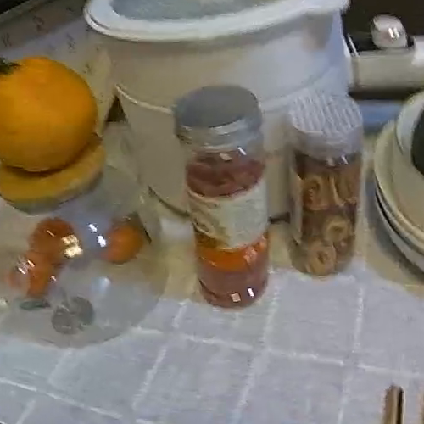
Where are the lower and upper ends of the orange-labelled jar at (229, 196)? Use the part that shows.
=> (228, 306) and (219, 85)
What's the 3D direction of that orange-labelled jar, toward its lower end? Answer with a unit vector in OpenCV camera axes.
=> [0.05, 0.84, 0.54]
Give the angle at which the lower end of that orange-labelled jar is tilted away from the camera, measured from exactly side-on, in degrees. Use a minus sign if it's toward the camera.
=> 33
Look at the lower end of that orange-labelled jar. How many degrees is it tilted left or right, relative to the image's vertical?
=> 2 degrees right
